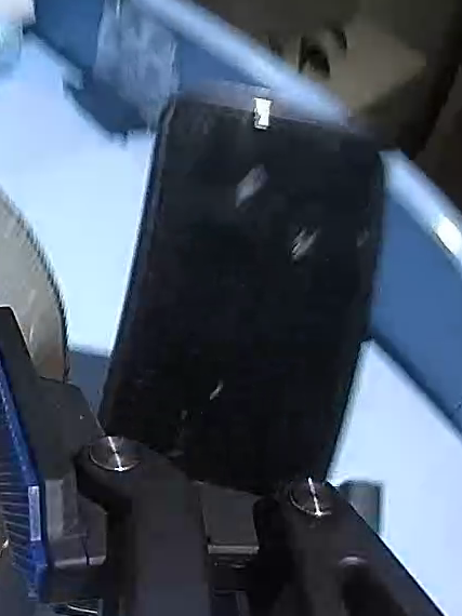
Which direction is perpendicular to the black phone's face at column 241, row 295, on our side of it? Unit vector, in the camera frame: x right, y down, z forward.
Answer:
(0.29, 0.06, -0.95)
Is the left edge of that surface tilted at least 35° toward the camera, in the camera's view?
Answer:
nope
